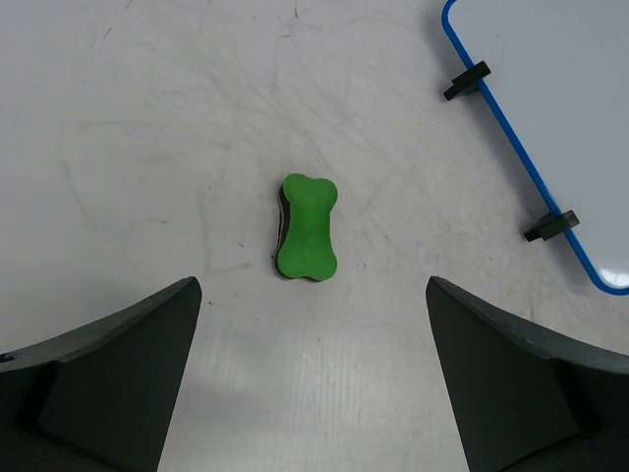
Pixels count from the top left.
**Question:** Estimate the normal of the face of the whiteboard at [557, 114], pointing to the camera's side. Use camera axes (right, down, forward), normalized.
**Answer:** (-0.27, 0.00, -0.96)

